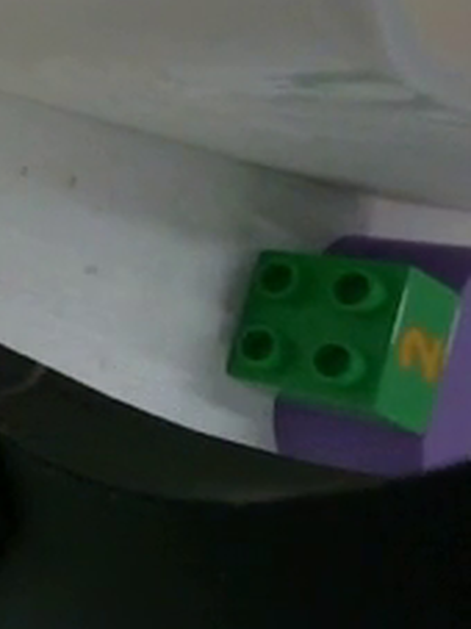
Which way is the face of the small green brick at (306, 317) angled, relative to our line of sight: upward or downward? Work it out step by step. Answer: Normal (right, down, forward): [-0.48, -0.23, -0.84]
Result: Upward
